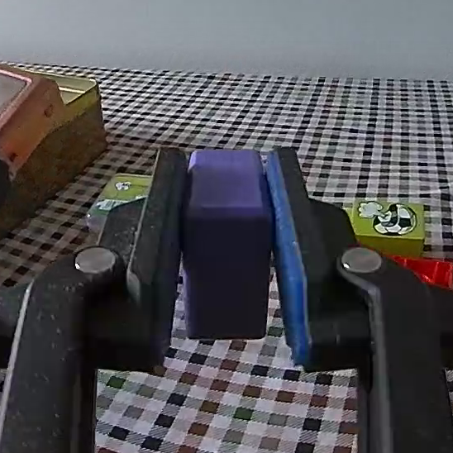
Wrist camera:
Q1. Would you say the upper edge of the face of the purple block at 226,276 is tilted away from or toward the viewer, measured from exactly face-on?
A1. Toward

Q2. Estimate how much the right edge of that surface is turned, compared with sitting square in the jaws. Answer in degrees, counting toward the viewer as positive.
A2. -1

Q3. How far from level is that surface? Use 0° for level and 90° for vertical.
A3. 88°

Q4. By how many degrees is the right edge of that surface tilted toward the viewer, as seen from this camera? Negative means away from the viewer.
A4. -2

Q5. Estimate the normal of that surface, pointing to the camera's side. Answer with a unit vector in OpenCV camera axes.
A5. (0.03, 0.58, -0.81)

